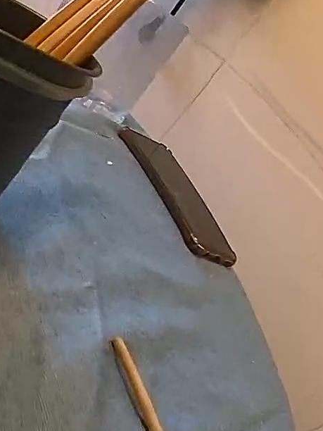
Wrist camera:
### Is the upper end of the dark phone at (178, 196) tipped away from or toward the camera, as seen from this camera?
away

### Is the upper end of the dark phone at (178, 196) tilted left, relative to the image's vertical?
yes

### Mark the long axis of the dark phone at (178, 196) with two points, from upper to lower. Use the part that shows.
(126, 126) and (223, 271)

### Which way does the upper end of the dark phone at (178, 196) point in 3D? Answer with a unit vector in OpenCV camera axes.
[-0.48, -0.76, 0.44]

